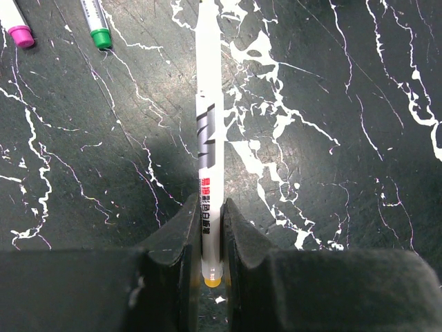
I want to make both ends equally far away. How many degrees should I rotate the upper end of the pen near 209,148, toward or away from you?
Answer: turn it 28 deg away from me
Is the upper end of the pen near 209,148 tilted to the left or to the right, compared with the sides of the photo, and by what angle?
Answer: 2 deg left
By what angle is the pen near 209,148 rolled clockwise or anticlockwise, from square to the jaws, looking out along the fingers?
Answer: 1 deg anticlockwise
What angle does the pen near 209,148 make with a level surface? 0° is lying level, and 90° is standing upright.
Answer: 18 deg
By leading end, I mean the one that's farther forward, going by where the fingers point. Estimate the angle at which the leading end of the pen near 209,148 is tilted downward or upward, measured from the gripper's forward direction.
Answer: 66 deg up
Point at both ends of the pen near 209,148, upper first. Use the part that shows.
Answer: 206,0 and 213,286
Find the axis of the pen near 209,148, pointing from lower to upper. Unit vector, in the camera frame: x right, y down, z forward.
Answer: [-0.01, -0.90, -0.43]
